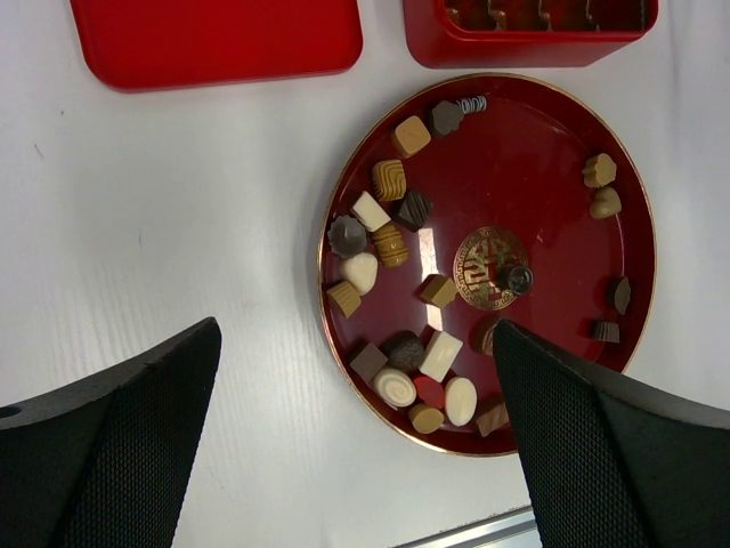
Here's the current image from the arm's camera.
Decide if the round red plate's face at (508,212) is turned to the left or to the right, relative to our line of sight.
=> right
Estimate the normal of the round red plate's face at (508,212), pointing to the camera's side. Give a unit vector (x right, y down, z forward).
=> x=0.27, y=0.07, z=-0.96
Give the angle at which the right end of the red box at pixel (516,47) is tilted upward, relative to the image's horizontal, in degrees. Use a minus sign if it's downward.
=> 0
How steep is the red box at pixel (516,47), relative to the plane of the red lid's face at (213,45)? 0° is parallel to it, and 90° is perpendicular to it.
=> 3 degrees
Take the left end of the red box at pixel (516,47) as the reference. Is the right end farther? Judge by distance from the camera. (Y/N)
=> Y
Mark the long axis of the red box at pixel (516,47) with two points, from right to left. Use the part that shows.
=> (647,48) and (401,47)
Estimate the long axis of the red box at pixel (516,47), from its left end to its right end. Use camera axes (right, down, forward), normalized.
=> x=0.97, y=-0.10, z=0.21
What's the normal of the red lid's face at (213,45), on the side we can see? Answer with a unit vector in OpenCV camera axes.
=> x=0.26, y=0.05, z=-0.96
